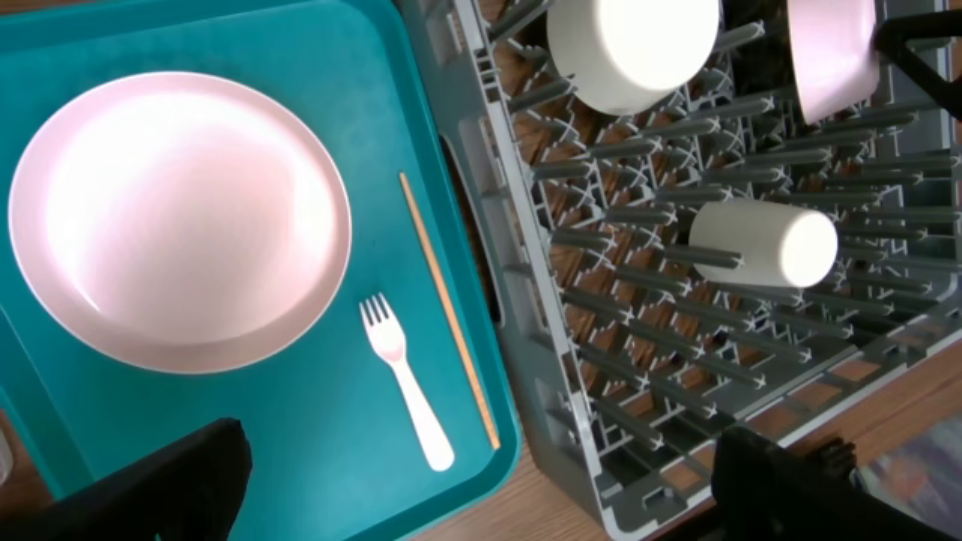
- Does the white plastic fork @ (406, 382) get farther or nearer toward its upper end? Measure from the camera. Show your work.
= Ends: upper (369, 298); lower (445, 469)
Axis, lower to upper (right, down, forward): x=-0.34, y=-0.91, z=-0.26
Result: nearer
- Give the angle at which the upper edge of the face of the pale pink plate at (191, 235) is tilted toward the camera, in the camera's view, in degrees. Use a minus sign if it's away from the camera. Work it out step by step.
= Normal (right, down, forward): x=0.33, y=0.14, z=-0.93
Result: 4
